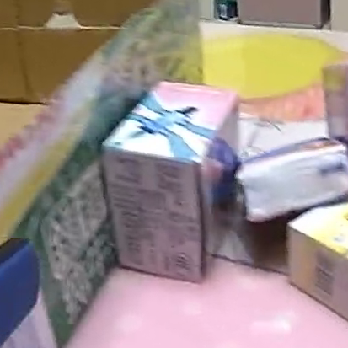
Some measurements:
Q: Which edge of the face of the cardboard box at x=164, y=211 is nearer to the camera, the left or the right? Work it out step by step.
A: Normal (right, down, forward): x=-0.35, y=0.51, z=-0.78
Result: Right.
